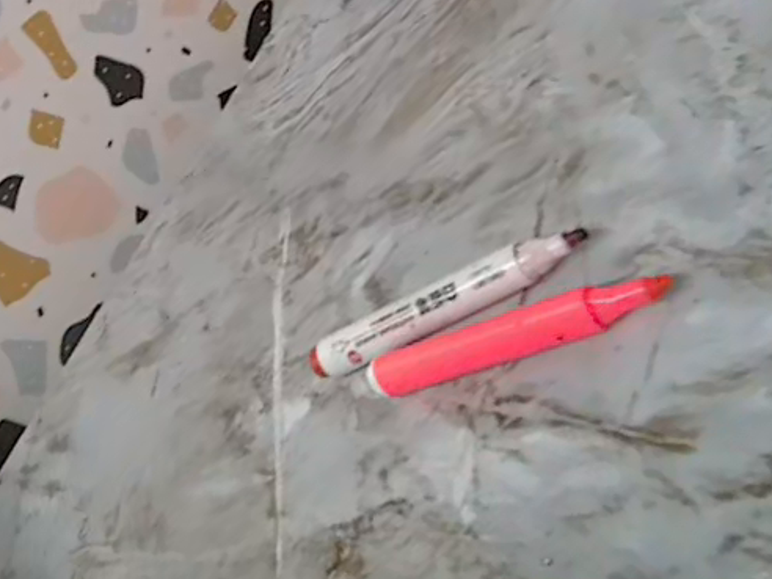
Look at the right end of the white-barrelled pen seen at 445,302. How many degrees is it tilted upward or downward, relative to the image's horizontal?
upward by 26 deg
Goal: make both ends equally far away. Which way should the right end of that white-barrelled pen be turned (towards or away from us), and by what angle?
turn it away from us by 30 deg
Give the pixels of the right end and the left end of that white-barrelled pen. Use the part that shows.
585,234 and 312,367
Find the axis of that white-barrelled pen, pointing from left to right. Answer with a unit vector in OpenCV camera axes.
x=0.76, y=-0.39, z=-0.52
